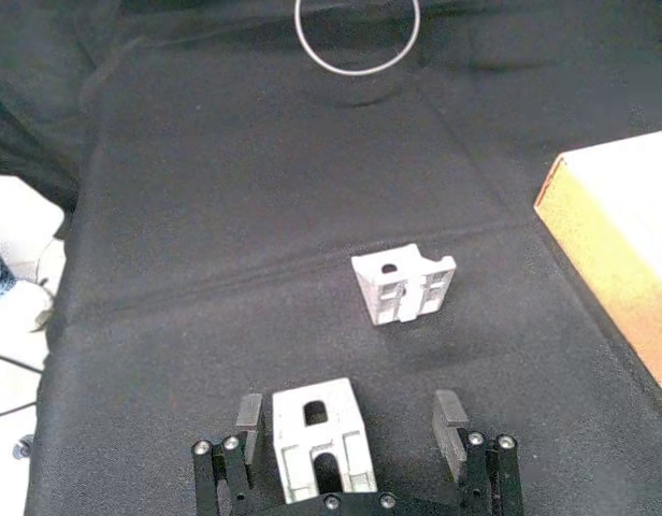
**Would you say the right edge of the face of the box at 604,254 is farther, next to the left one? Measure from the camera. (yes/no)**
no

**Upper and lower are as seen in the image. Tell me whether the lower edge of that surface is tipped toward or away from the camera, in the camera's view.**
away

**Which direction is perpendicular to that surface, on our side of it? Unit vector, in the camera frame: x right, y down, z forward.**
(-0.97, 0.23, -0.11)

